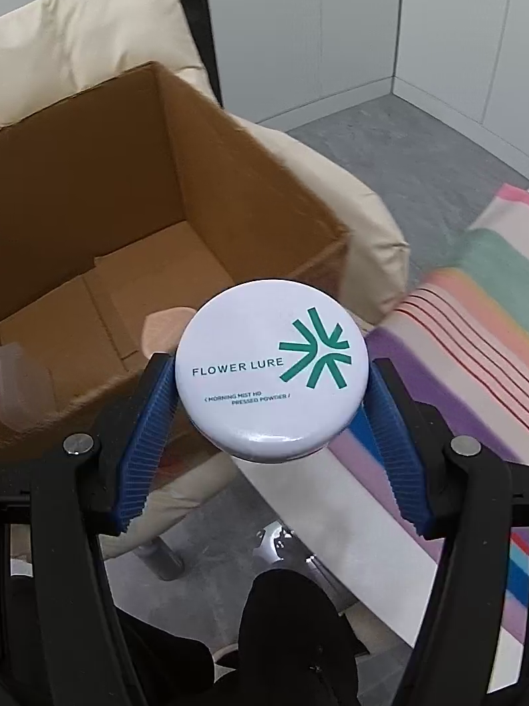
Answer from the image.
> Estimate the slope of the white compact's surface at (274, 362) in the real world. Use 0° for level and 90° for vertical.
3°
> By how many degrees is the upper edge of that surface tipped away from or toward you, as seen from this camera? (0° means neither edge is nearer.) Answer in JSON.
{"direction": "away", "degrees": 23}
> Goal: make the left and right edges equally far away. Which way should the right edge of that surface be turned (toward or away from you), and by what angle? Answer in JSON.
{"turn": "away", "degrees": 1}
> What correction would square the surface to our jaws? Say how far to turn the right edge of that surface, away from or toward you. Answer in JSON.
{"turn": "away", "degrees": 2}
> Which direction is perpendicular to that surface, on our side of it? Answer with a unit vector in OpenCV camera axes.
(-0.04, -0.41, -0.91)
